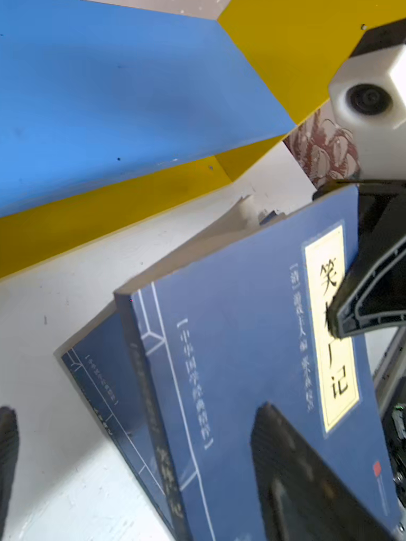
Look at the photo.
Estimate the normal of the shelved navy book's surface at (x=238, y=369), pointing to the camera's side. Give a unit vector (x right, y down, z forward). (0.68, 0.12, -0.72)
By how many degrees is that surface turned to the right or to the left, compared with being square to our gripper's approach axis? right by 34°
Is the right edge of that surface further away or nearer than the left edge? further away
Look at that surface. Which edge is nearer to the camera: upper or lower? upper
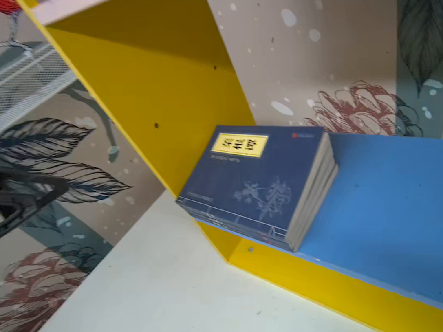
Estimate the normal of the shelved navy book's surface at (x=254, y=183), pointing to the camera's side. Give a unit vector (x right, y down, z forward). (-0.57, -0.52, -0.63)
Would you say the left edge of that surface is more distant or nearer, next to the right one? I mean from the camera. more distant
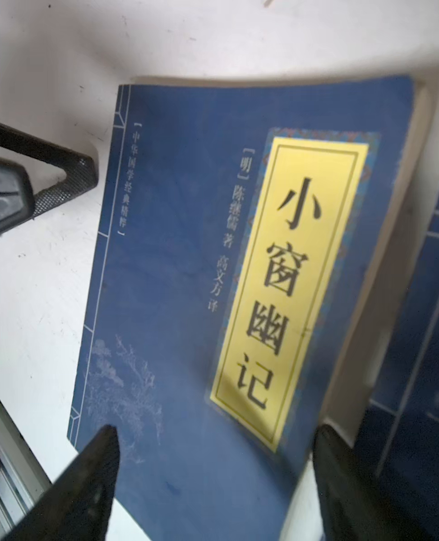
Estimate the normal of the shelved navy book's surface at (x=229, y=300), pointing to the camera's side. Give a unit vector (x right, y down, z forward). (-0.58, 0.06, -0.82)
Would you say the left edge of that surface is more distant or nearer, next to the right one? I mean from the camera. more distant
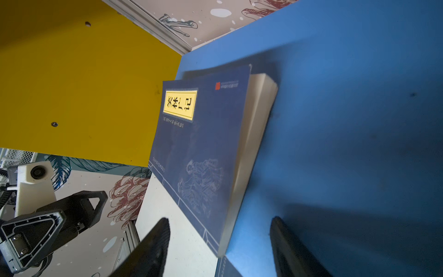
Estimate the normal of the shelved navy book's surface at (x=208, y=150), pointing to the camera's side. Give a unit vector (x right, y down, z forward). (-0.76, -0.09, -0.65)
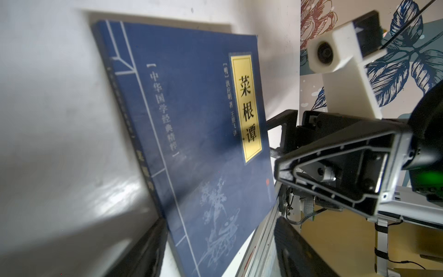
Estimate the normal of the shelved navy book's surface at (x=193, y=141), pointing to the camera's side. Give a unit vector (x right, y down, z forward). (0.73, 0.10, -0.67)
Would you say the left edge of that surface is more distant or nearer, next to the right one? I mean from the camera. nearer
